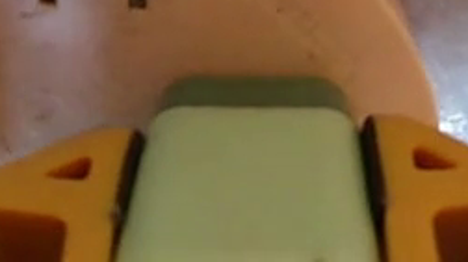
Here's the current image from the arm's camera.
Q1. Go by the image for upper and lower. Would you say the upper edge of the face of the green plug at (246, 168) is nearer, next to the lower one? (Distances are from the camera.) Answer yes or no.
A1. no

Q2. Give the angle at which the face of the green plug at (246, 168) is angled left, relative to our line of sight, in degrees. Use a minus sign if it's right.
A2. -1

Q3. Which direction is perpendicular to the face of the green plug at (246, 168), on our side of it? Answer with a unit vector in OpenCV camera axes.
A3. x=0.01, y=-0.86, z=-0.51

